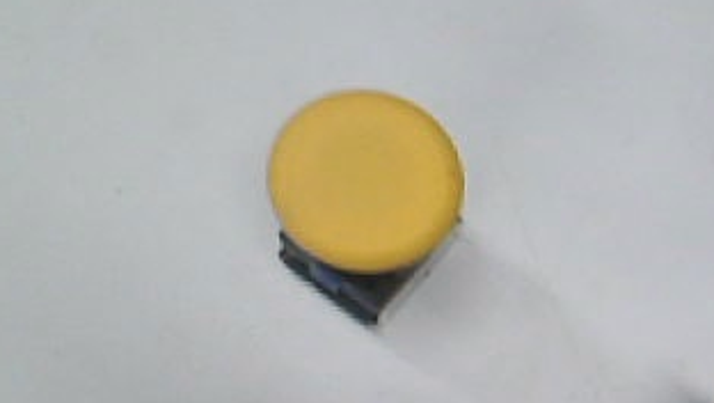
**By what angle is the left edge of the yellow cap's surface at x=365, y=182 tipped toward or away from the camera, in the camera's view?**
1° away from the camera.

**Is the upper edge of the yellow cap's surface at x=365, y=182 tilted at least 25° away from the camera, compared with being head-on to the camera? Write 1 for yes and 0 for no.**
0

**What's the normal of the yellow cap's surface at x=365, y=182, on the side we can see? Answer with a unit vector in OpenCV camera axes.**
(-0.02, -0.25, -0.97)

